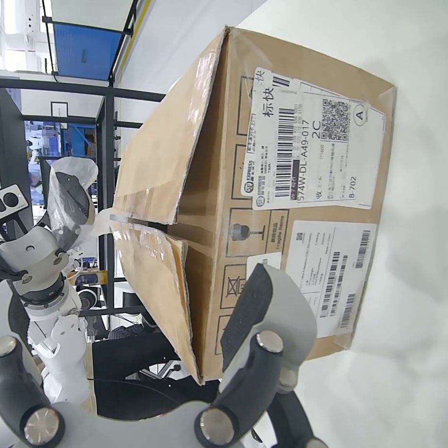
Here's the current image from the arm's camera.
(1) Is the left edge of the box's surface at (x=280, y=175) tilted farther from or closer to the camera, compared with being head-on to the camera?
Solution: Closer.
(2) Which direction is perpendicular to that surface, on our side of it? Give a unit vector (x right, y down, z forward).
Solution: (0.53, 0.13, -0.84)
